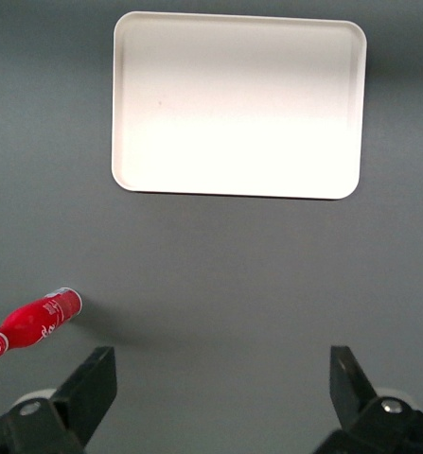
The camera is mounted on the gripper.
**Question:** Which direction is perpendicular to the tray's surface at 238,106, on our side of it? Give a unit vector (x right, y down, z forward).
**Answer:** [-0.07, 0.09, -0.99]

